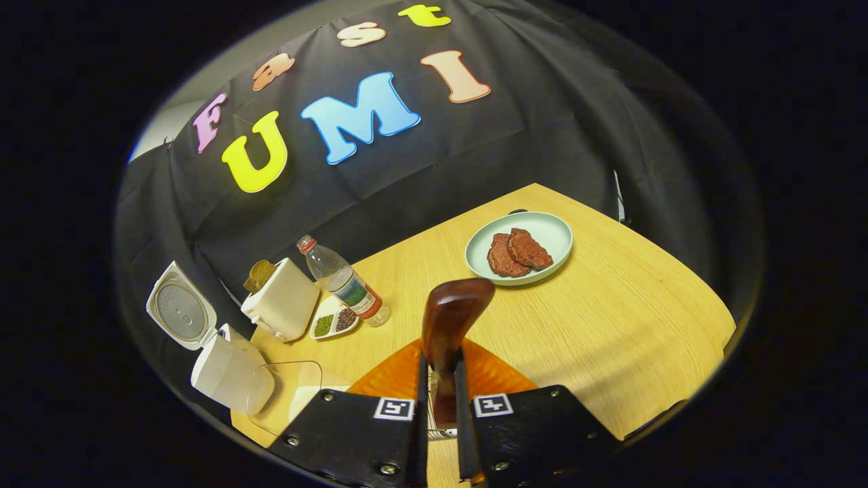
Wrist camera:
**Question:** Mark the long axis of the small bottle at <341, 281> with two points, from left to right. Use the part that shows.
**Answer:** <301, 238> and <385, 321>

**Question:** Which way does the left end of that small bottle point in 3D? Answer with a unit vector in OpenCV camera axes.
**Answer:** [-0.51, -0.78, -0.37]

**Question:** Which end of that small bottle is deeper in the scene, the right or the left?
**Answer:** Right.

